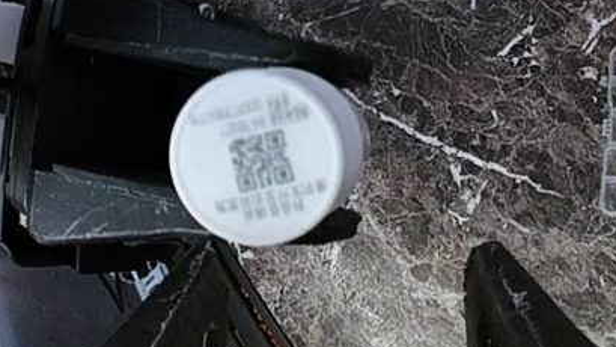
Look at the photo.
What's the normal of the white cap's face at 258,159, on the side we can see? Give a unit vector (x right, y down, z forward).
(-0.10, 0.17, -0.98)
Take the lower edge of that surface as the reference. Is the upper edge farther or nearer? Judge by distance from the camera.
nearer
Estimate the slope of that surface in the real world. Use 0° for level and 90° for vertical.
36 deg
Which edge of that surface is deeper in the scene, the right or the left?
left
